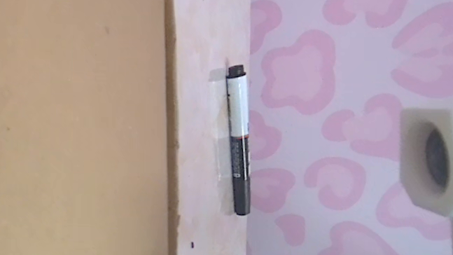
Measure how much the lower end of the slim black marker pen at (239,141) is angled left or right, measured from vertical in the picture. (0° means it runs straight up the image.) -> 2° right
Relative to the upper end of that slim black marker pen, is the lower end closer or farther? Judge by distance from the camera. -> Farther
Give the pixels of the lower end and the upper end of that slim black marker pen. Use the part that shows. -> (241,215) and (236,65)
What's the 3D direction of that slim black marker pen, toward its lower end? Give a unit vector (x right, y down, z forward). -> (0.09, 0.96, 0.25)
